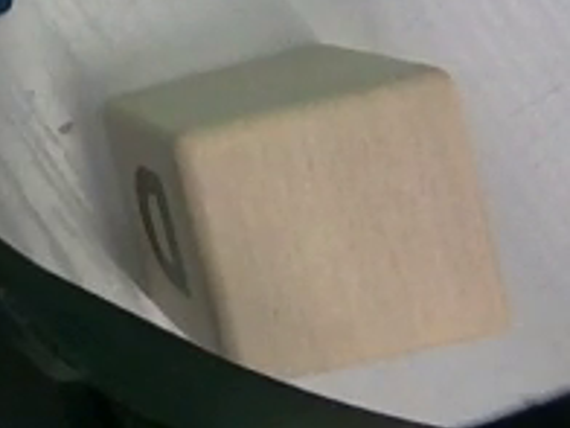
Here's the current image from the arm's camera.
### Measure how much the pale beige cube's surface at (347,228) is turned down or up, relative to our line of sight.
13° down.

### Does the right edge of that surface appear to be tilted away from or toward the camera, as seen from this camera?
Away.

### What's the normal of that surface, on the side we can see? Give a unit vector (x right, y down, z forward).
(0.36, 0.21, -0.91)

